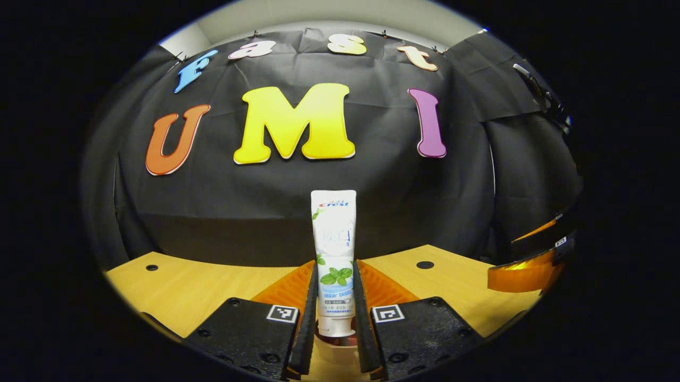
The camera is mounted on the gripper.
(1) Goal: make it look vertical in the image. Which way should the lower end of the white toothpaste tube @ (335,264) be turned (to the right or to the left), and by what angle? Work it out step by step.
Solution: Ends: lower (338,337); upper (333,190)
Result: turn it left by 2°
